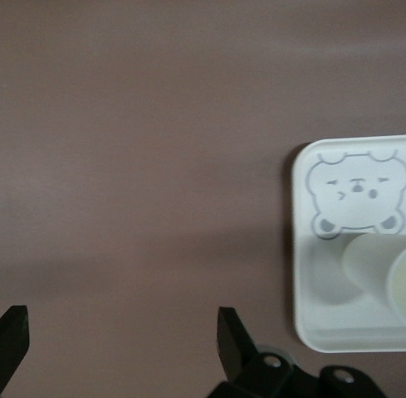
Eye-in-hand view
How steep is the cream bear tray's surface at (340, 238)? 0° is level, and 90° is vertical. 1 deg
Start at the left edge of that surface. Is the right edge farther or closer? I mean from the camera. farther
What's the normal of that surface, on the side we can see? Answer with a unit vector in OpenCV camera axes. (0.14, 0.05, -0.99)
